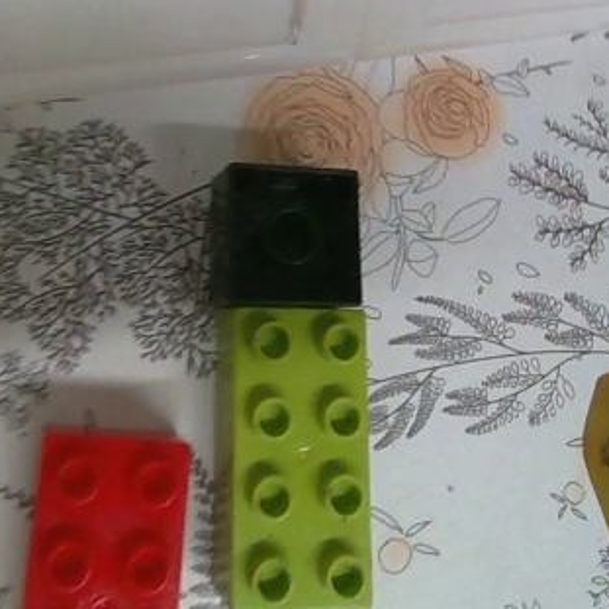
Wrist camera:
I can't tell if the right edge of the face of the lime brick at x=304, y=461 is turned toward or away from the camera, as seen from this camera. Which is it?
away from the camera
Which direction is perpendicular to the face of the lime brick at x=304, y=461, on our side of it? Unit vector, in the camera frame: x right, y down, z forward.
x=0.30, y=-0.03, z=-0.95
